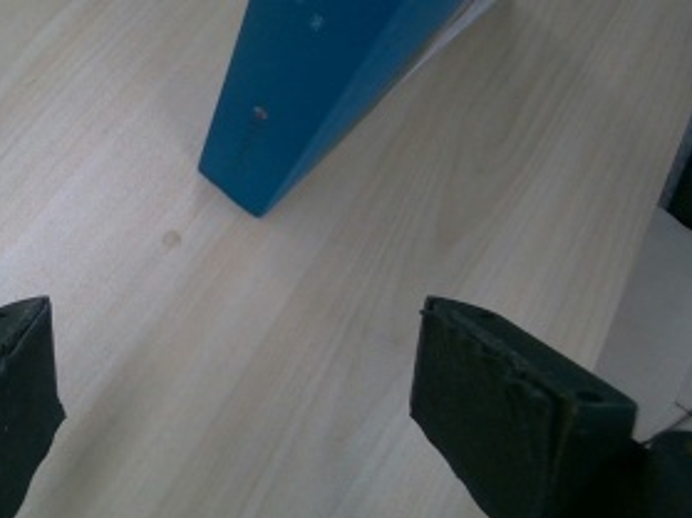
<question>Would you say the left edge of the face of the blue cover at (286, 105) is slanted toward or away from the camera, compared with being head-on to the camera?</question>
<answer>Away</answer>
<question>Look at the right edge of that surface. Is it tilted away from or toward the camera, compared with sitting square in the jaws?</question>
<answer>Toward</answer>
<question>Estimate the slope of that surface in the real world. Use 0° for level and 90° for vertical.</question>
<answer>89 degrees</answer>
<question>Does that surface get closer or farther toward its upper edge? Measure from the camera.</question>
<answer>Closer</answer>
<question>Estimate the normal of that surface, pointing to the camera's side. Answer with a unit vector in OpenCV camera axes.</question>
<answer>[-0.48, 0.72, -0.51]</answer>
